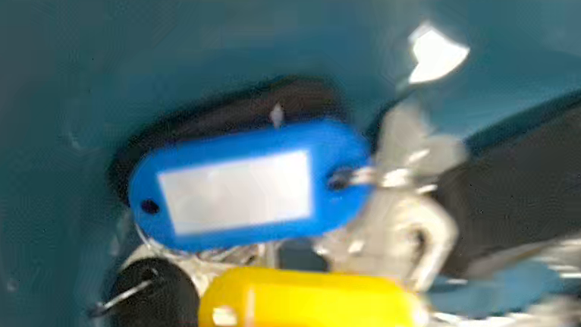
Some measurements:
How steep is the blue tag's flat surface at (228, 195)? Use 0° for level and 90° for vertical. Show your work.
Normal (right, down, forward): [-0.03, 0.18, -0.98]
Up: [-0.03, -0.19, -0.98]
Result: 21°
